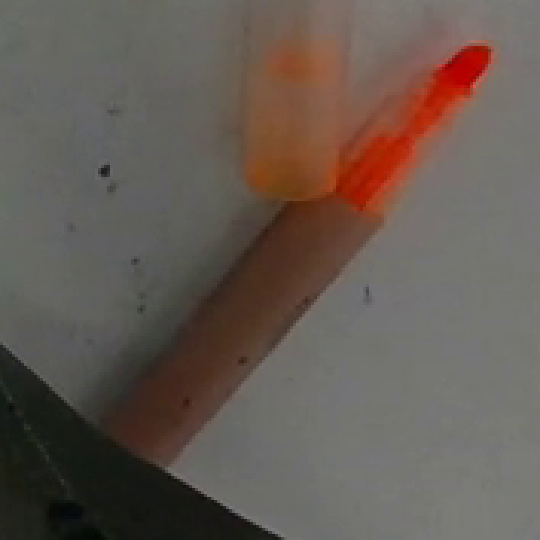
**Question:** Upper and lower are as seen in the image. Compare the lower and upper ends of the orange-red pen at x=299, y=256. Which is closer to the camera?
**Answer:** The upper end.

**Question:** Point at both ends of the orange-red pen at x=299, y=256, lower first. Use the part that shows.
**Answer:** x=129, y=451 and x=484, y=43

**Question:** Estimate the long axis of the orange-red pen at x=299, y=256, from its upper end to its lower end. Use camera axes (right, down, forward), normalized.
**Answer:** x=-0.62, y=0.76, z=0.19

